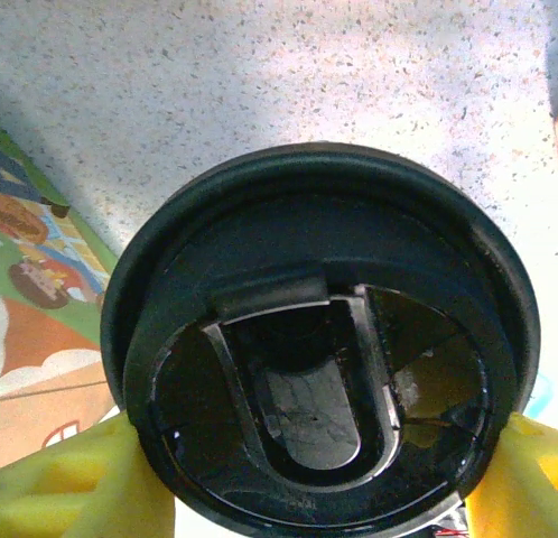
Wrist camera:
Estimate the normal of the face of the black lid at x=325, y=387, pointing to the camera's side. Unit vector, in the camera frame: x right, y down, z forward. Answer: x=-0.08, y=0.40, z=-0.91
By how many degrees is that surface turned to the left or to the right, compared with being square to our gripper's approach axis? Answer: 0°
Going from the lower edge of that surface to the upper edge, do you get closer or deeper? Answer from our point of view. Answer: closer
